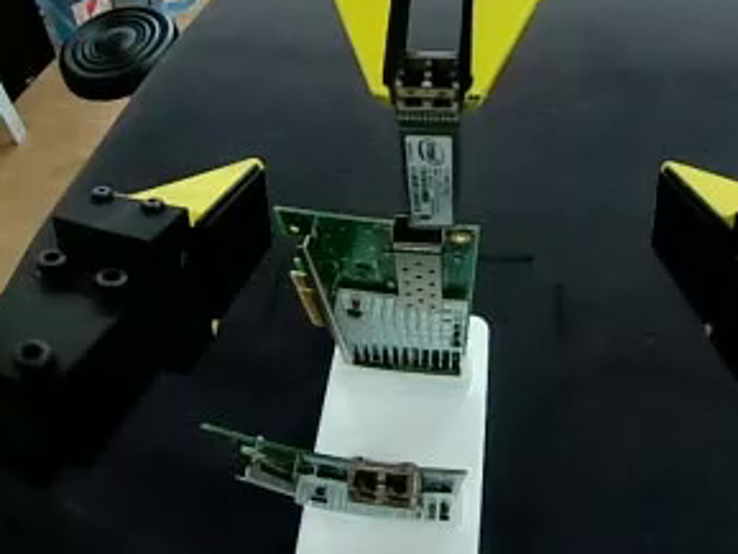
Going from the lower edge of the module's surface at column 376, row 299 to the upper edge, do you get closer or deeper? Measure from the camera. Closer
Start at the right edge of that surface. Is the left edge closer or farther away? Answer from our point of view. Farther away
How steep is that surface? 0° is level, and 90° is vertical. 85 degrees
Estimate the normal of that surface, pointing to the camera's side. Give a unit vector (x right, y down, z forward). (-0.17, 0.83, -0.53)
